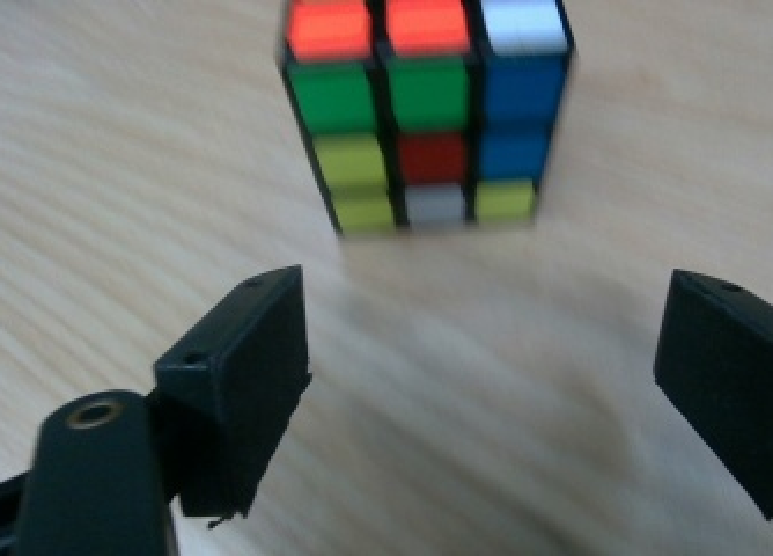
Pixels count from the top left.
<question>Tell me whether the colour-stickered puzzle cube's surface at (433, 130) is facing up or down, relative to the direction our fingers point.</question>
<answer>down</answer>
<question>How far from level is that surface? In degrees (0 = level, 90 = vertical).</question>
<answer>89°</answer>
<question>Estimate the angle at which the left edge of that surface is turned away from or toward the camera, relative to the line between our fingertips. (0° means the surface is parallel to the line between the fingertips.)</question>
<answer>toward by 4°</answer>
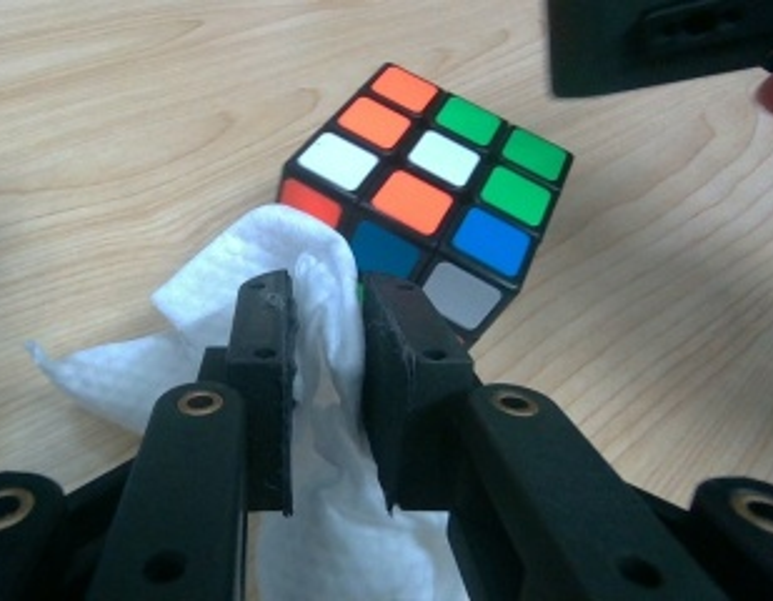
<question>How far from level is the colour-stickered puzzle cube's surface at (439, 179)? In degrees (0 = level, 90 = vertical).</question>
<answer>5°</answer>
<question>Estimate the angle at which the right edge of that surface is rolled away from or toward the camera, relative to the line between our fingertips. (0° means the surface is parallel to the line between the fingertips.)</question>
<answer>away by 7°</answer>
